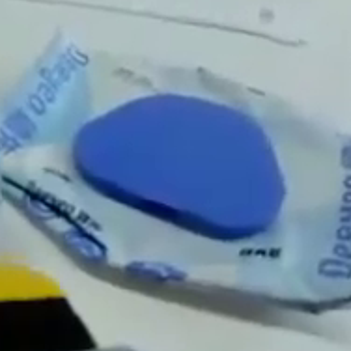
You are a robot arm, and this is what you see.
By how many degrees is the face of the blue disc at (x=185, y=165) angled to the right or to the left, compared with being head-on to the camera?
6 deg right
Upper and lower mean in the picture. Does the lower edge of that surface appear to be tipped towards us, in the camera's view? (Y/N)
Y
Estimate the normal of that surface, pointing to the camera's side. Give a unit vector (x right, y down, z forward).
x=0.07, y=-0.61, z=-0.79
